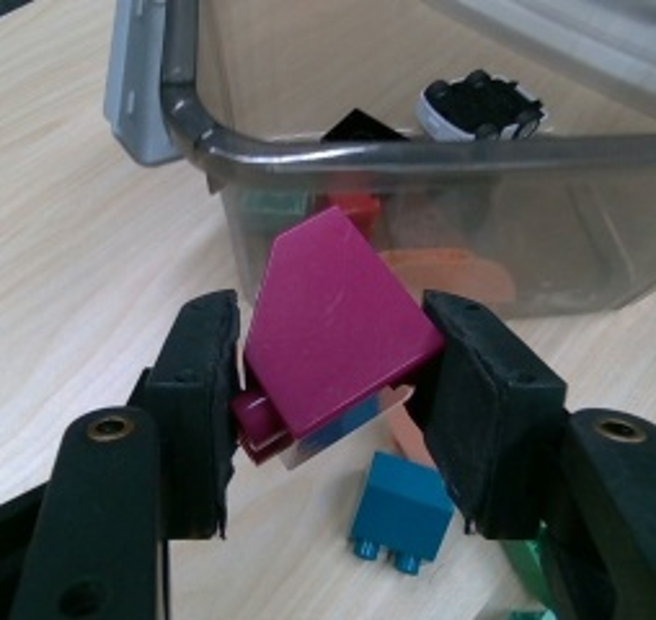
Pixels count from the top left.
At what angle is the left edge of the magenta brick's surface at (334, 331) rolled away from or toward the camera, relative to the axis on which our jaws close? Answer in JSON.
{"direction": "away", "degrees": 7}
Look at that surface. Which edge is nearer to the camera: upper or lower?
the lower edge
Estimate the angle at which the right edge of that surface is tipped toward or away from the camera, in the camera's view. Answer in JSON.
{"direction": "toward", "degrees": 2}
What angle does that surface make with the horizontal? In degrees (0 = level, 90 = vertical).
9 degrees
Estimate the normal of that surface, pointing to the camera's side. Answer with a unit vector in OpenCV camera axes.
(-0.05, -0.56, -0.83)
